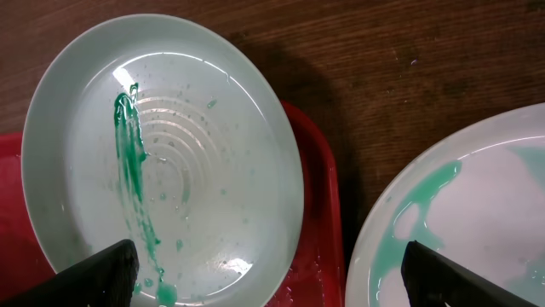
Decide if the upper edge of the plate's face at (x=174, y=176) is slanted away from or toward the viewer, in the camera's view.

toward the viewer

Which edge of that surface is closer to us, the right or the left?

the right edge

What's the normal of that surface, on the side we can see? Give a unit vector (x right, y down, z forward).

[-0.27, 0.11, -0.96]

